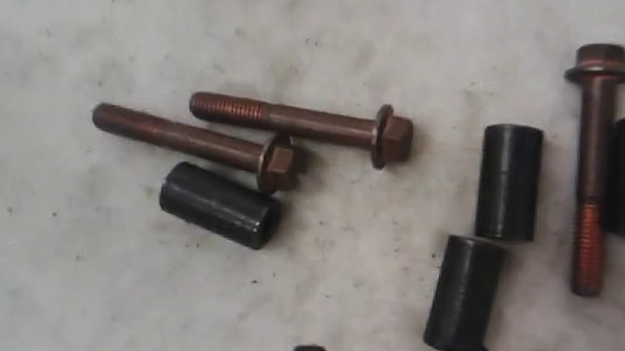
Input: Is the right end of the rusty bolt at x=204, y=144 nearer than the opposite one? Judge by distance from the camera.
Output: Yes.
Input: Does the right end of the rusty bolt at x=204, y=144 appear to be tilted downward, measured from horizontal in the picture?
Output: Yes.
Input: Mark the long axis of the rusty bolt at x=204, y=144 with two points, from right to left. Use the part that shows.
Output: x=302, y=173 and x=93, y=112
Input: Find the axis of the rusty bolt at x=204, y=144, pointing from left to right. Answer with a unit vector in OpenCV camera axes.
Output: [0.88, 0.25, -0.41]
